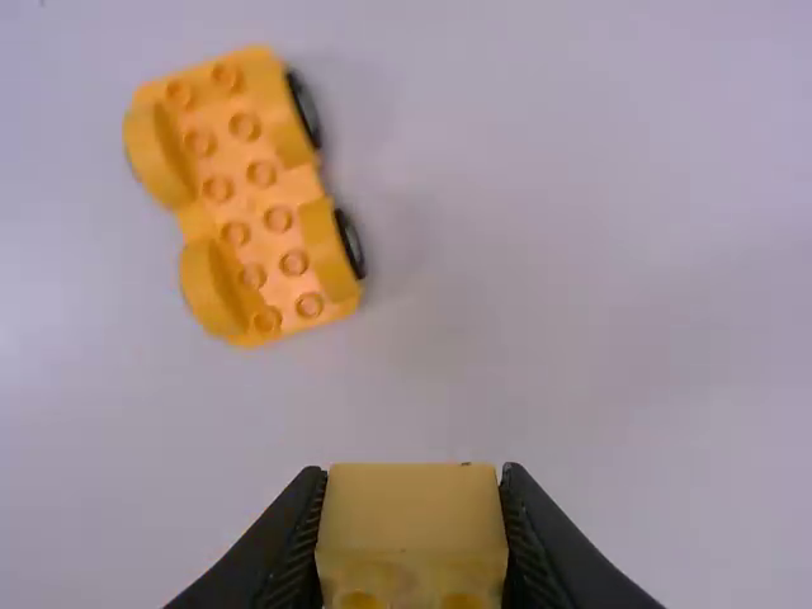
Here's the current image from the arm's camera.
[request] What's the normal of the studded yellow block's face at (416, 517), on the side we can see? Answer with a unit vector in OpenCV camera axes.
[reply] x=0.00, y=-0.86, z=-0.51
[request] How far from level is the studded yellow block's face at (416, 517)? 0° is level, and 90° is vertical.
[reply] 68 degrees
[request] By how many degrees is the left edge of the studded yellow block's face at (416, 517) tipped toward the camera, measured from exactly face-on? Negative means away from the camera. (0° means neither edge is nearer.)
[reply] 1
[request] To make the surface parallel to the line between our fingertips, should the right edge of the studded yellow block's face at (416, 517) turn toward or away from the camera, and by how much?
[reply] turn it toward the camera by 1 degree
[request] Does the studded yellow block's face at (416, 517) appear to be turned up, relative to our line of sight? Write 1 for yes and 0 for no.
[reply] 1
